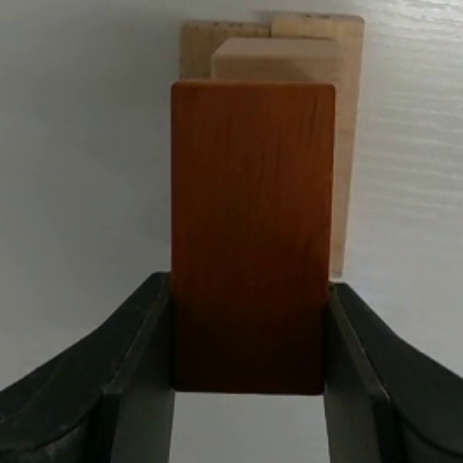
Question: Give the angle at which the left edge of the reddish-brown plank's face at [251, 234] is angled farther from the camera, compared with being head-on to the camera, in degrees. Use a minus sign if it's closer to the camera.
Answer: 3

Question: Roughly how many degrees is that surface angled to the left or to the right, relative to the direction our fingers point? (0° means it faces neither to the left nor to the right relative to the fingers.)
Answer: 4° left

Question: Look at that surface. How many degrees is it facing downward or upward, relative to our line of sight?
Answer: 16° down

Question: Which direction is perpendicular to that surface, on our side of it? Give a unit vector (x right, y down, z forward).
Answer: x=-0.08, y=0.27, z=-0.96

